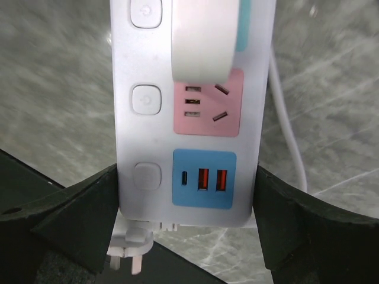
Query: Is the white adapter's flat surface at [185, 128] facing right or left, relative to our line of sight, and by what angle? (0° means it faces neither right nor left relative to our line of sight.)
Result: Left by 7 degrees
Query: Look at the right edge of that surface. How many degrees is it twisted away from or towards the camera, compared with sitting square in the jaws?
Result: Towards by 4 degrees
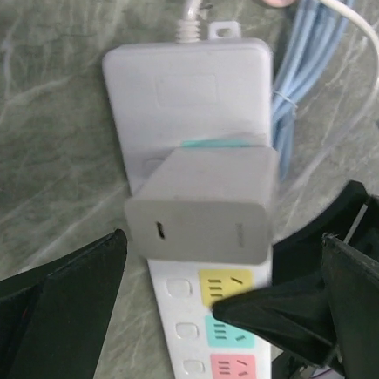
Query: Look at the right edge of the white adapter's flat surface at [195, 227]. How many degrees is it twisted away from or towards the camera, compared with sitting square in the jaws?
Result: Towards by 4 degrees
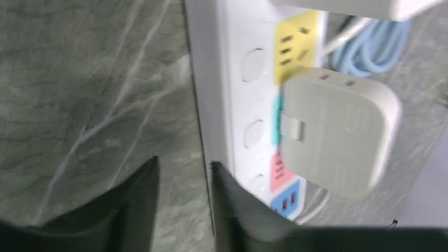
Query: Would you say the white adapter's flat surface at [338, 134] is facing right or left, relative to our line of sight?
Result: Left
